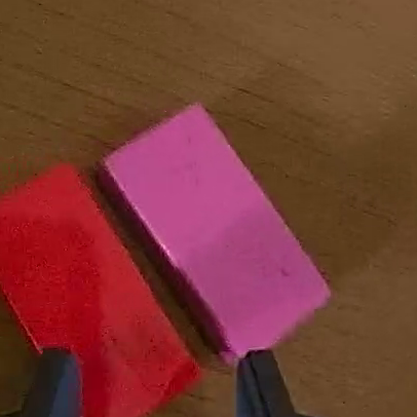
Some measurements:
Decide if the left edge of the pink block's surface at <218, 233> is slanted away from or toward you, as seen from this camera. toward
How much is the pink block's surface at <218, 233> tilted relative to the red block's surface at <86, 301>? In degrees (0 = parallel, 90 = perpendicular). 0°
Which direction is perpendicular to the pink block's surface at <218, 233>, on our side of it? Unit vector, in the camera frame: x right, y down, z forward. [0.24, -0.23, -0.94]
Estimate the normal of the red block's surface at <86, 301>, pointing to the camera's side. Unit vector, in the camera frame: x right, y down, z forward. [0.24, -0.22, -0.94]
